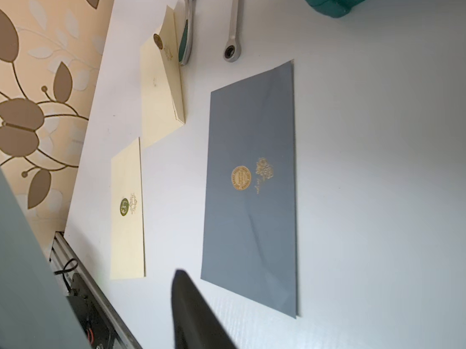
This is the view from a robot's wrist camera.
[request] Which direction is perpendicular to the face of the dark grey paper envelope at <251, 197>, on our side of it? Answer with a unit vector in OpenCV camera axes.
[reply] [-0.65, -0.15, -0.75]
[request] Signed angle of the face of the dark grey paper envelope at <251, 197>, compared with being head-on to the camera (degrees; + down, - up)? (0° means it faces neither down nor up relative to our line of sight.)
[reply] -7
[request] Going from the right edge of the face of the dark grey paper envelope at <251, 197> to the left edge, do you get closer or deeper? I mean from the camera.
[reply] Deeper.
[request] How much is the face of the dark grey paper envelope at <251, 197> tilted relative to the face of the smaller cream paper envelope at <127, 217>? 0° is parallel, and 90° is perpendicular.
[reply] 0°.
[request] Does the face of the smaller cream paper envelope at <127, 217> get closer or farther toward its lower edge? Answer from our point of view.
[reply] Closer.
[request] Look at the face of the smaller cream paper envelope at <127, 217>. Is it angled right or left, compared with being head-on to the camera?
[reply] Left.
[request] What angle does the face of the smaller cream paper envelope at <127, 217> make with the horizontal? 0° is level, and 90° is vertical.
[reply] 0°.
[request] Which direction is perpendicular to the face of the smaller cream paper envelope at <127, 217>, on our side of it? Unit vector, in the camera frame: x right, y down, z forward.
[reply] [-0.65, -0.15, -0.74]
